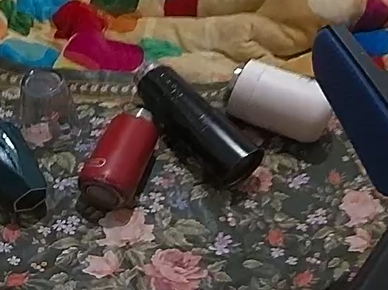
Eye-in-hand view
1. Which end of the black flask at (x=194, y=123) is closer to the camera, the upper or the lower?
The lower end.
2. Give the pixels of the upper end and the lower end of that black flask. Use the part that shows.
(x=141, y=67) and (x=248, y=176)
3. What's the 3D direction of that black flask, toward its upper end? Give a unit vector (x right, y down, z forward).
(-0.58, -0.66, 0.48)
